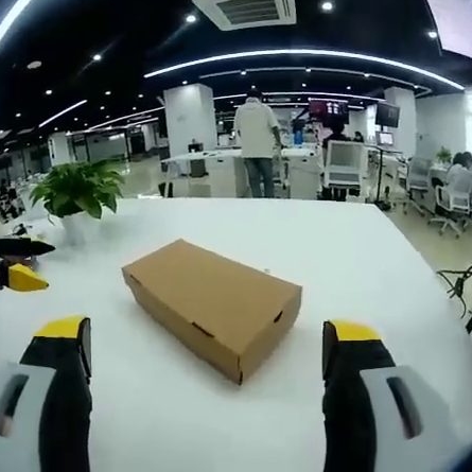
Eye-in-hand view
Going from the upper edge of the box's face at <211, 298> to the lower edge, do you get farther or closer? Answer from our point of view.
Closer
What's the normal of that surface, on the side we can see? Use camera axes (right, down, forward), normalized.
[-0.05, -0.90, -0.43]
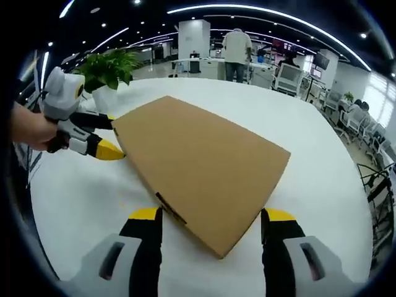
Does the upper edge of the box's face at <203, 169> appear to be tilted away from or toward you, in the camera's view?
Away
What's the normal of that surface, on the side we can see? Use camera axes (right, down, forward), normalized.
[-0.06, -0.72, -0.69]
